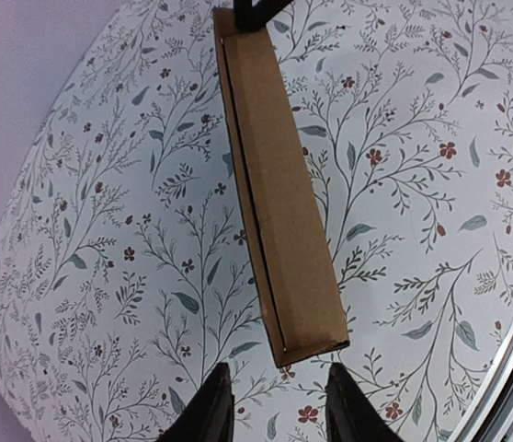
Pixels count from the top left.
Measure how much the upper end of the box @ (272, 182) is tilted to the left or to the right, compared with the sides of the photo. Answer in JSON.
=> {"direction": "left", "degrees": 14}
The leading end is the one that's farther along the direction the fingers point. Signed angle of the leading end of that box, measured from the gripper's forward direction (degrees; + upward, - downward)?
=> 50
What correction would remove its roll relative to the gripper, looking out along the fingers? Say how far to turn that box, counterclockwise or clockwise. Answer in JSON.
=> {"turn": "CW", "degrees": 17}
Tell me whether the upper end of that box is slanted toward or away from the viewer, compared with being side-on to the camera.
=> Away
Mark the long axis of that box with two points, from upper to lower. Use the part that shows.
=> (229, 5) and (315, 358)
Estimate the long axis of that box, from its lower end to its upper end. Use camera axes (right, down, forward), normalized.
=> [-0.21, -0.94, 0.26]
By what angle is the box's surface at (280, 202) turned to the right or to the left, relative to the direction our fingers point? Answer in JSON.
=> {"direction": "right", "degrees": 2}
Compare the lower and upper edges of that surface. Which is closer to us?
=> Lower
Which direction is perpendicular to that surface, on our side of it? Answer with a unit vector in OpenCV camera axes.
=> [-0.04, -0.26, -0.96]
